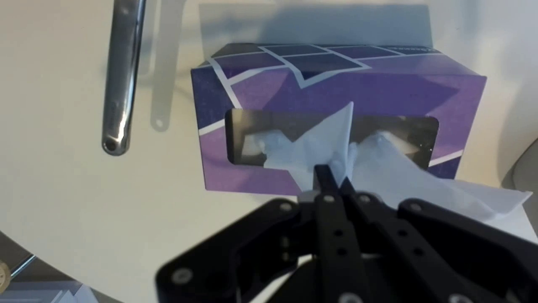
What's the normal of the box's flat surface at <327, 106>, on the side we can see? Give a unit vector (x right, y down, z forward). (-0.12, 0.45, -0.88)
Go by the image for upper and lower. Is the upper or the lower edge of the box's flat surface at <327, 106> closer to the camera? Upper.
